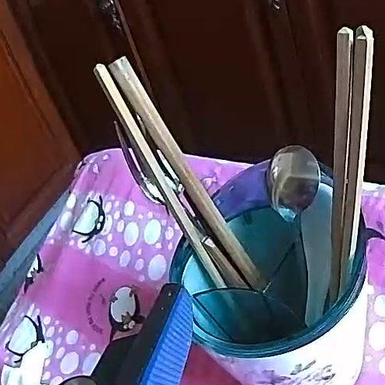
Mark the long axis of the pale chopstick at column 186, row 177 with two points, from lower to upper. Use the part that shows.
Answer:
column 260, row 292 and column 116, row 60
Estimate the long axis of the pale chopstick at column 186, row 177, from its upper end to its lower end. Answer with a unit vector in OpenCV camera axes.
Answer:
(0.51, 0.80, 0.33)
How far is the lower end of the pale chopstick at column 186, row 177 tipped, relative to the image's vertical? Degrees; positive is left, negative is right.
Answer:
-32
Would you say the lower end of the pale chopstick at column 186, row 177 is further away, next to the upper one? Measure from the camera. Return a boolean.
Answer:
true
